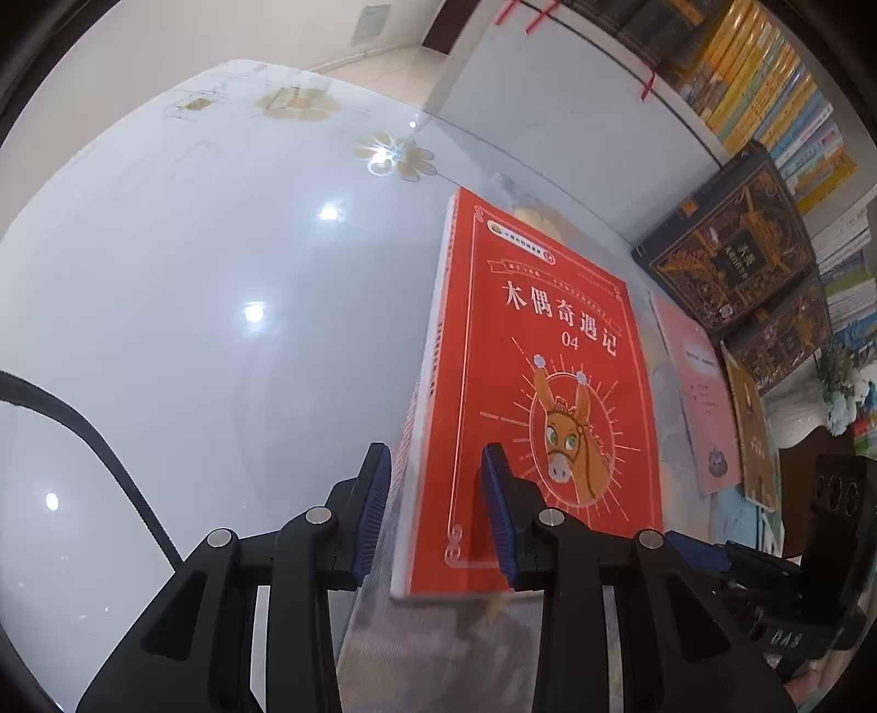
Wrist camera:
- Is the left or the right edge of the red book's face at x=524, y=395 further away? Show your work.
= Normal (right, down, forward): (0.41, -0.41, -0.82)
Result: the right edge
